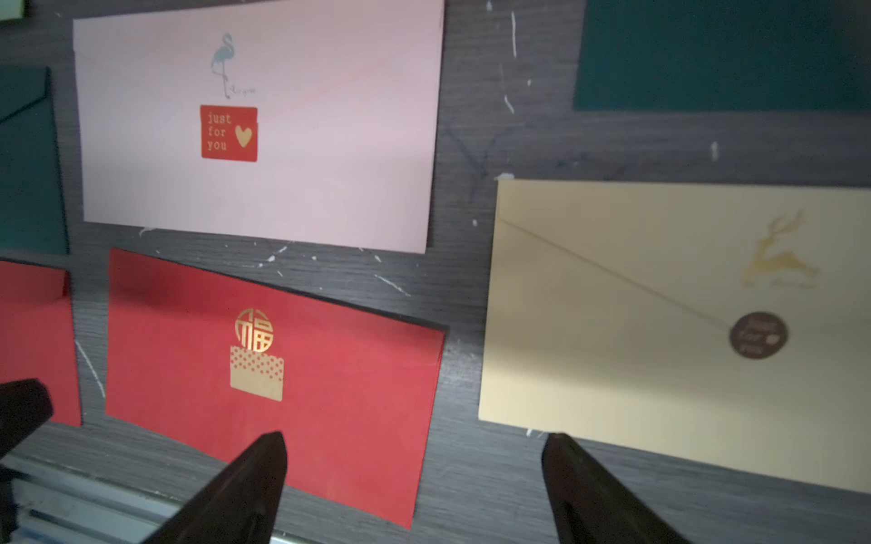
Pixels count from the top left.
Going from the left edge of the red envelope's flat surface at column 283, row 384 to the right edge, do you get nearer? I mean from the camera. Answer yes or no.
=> Yes
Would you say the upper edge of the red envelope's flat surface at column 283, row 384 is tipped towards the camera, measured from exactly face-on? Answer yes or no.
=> Yes
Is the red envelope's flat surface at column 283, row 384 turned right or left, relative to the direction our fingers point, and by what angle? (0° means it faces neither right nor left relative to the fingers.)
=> 13 degrees left
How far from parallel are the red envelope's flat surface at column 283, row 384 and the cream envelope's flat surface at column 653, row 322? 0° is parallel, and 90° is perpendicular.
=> 1 degree
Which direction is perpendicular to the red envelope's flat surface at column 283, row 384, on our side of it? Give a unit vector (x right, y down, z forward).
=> (-0.18, 0.14, -0.97)
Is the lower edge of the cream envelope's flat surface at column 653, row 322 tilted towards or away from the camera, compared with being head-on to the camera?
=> Away
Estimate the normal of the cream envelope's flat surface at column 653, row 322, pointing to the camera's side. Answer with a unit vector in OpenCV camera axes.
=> (-0.18, 0.13, -0.97)
